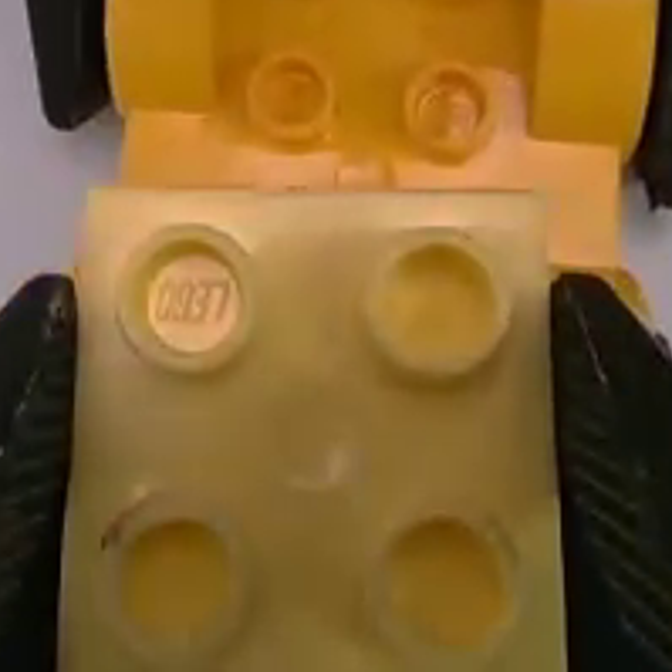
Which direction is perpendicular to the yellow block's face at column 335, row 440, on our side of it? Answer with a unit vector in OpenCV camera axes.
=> x=0.00, y=0.09, z=-1.00
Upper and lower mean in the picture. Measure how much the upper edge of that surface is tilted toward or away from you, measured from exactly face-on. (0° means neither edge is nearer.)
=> 9° toward me
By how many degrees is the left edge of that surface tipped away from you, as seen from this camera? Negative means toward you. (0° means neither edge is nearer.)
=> 0
